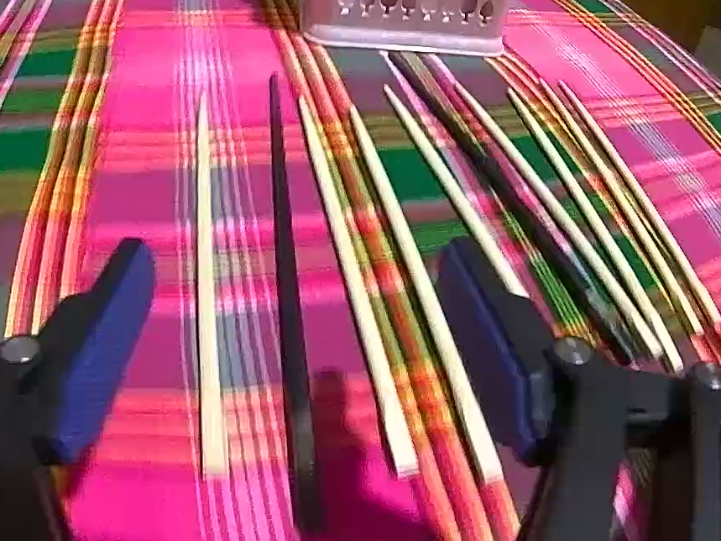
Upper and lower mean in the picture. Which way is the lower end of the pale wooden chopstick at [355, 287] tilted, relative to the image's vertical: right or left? Right.
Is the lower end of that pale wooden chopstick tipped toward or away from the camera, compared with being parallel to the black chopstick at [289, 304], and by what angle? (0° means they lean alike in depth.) Away by 1°.
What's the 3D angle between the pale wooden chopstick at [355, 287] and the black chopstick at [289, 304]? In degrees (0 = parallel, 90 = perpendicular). 5°.
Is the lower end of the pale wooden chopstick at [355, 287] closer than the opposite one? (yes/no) Yes.
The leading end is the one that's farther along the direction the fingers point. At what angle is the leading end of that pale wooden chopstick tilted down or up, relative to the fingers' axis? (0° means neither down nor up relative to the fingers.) Up by 21°.
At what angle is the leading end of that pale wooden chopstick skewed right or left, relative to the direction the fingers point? Left by 9°.
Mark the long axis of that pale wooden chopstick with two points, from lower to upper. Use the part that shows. [409, 475] and [300, 96]
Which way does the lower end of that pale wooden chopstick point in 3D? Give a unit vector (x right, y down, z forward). (0.24, 0.80, -0.55)
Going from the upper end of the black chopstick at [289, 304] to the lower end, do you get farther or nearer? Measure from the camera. Nearer.
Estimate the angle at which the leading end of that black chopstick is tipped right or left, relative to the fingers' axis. Left by 4°.
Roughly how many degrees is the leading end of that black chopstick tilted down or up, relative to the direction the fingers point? Up by 21°.
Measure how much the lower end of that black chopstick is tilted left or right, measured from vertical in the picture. Right by 5°.
